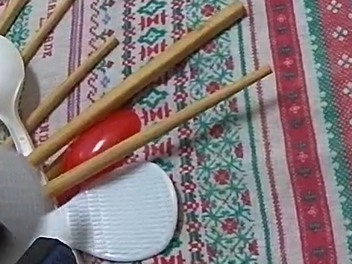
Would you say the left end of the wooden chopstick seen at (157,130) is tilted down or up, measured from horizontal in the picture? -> Down
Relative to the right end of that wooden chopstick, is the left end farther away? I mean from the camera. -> Yes
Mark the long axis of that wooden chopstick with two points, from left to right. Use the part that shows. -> (45,193) and (270,67)
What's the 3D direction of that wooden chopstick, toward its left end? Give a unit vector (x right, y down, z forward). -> (-0.85, 0.47, 0.24)
